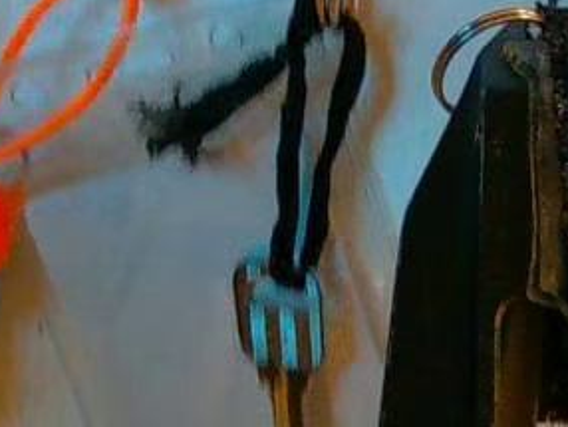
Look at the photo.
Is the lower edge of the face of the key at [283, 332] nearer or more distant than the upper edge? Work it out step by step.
Normal (right, down, forward): x=-0.52, y=0.30, z=-0.80
Result: More distant.
